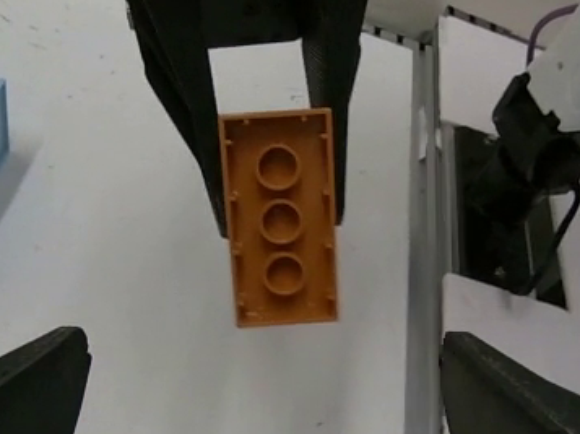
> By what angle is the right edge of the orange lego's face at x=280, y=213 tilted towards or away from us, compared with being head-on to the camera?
away by 2 degrees
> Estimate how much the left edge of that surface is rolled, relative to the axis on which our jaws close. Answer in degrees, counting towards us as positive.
3
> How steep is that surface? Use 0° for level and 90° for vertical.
50 degrees
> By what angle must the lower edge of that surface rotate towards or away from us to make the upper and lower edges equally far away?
turn it towards us by 11 degrees
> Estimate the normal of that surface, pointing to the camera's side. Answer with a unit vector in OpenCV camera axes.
x=0.05, y=0.19, z=-0.98
